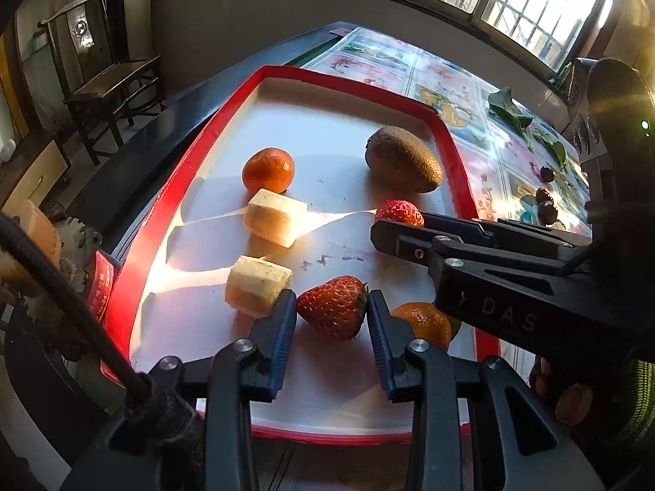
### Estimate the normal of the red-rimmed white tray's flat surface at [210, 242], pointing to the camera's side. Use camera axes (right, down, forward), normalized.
[0.19, -0.48, -0.86]

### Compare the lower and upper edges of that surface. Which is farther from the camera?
The upper edge

